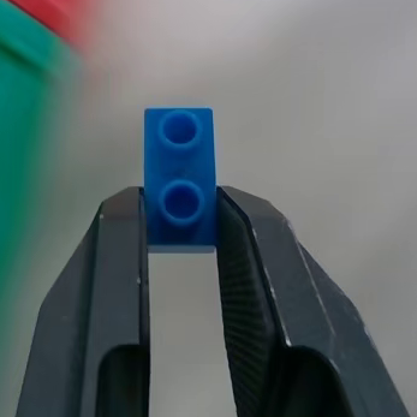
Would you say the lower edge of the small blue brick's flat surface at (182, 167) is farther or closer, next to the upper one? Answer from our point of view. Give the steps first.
Normal (right, down, forward): [0.13, -0.19, -0.97]
Result: Closer
